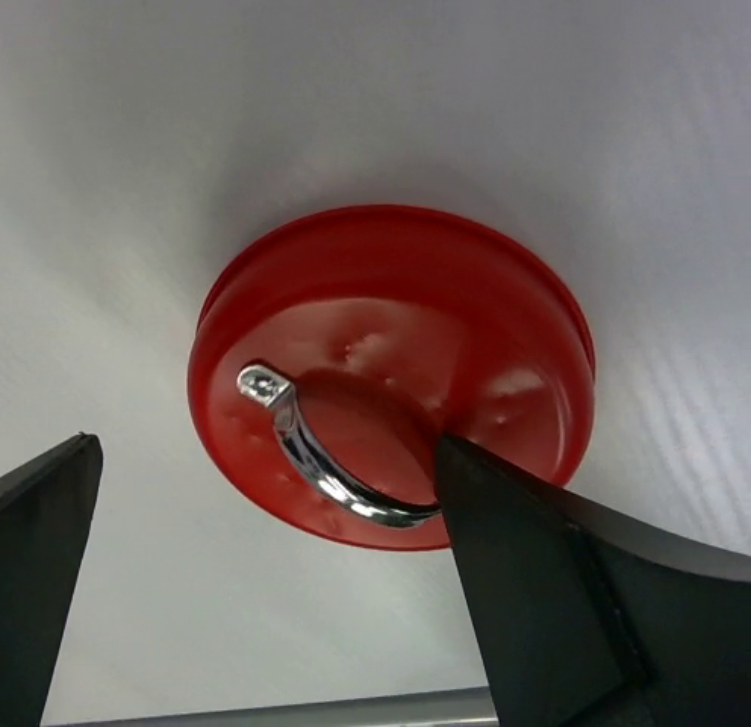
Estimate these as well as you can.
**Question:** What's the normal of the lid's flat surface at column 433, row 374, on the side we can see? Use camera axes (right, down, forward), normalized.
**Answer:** (-0.06, 0.53, -0.85)

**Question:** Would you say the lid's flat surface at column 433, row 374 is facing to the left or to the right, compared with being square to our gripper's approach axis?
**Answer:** Left.

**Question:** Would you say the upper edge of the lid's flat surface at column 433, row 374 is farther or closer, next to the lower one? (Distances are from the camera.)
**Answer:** Closer.

